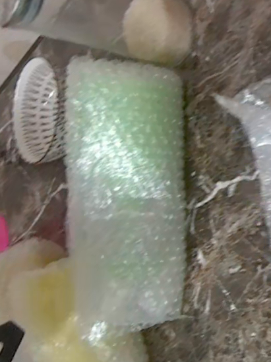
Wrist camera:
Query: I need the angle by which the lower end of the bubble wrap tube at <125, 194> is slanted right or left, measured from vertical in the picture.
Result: right by 1 degree
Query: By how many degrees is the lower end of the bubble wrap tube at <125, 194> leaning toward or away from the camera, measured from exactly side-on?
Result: away from the camera by 6 degrees
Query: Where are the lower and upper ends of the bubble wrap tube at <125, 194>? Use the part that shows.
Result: <127, 330> and <122, 60>
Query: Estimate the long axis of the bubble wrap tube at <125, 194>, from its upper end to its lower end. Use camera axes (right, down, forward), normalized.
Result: [0.02, 1.00, 0.07]
